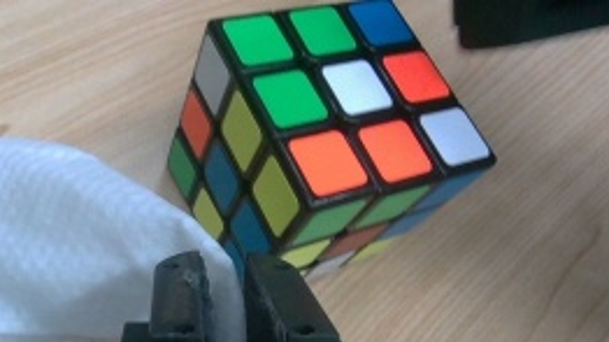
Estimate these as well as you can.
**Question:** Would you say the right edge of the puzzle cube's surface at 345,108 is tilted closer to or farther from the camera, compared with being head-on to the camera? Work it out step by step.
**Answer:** Normal (right, down, forward): x=0.37, y=-0.52, z=-0.77
Result: Farther from the camera.

